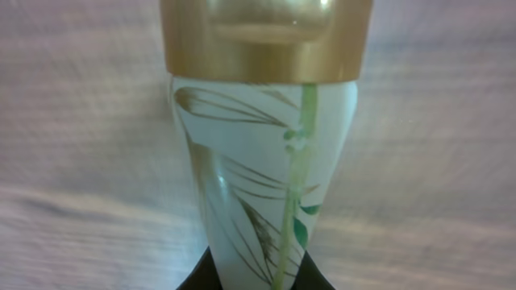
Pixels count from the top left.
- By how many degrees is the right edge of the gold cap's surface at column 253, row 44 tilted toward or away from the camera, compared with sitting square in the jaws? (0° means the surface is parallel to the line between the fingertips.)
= 2° toward the camera.
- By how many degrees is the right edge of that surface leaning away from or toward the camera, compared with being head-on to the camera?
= 3° toward the camera.
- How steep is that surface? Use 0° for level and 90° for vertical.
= 6°.
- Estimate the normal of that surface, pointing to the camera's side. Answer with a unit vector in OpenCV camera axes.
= [-0.04, 0.27, -0.96]
